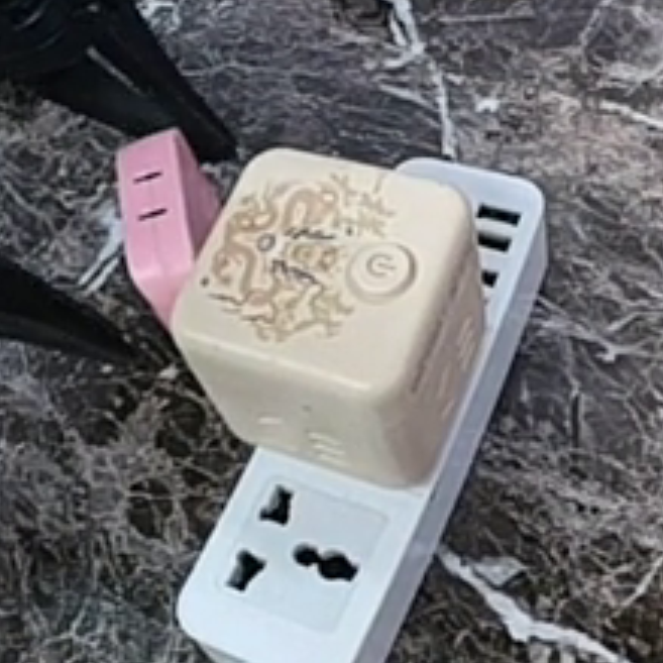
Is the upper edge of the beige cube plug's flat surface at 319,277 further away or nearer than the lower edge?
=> Further away.
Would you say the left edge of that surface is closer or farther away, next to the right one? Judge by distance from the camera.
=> Farther away.
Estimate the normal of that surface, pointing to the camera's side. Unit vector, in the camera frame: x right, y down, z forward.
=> x=-0.20, y=-0.47, z=-0.86
